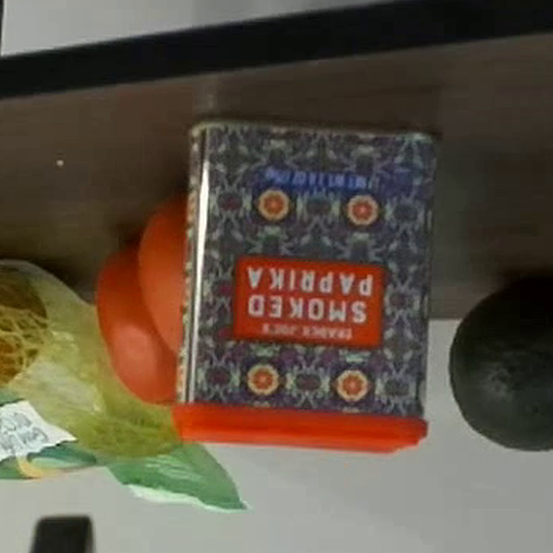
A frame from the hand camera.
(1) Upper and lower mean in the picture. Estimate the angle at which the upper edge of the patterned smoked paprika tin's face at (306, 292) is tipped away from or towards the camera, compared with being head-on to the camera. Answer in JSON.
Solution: {"direction": "away", "degrees": 10}
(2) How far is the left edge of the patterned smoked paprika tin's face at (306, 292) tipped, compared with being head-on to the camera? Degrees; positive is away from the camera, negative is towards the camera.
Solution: -6
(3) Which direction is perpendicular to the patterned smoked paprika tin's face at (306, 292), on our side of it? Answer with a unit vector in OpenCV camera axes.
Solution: [0.07, -0.19, -0.98]
